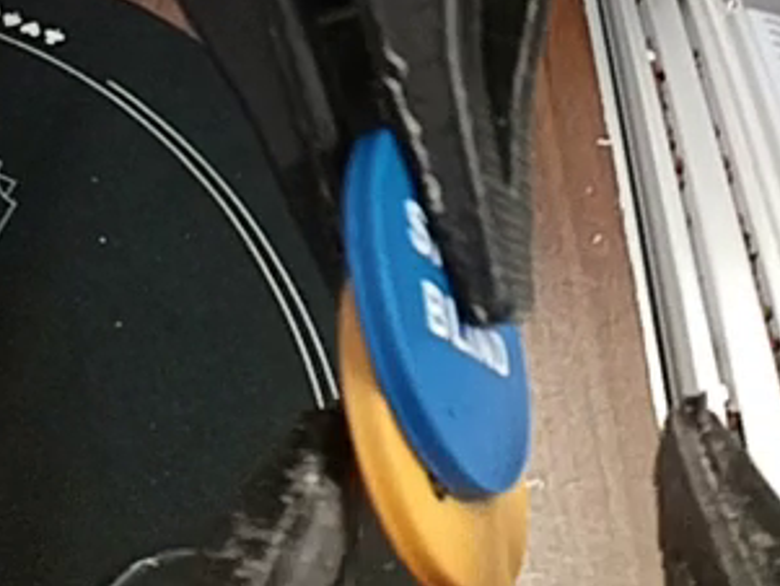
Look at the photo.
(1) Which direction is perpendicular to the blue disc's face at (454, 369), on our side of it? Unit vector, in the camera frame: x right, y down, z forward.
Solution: [0.86, -0.21, -0.47]
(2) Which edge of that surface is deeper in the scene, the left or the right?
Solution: The right edge
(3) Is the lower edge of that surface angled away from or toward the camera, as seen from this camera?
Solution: Toward the camera
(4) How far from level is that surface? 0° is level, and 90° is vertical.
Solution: 47°
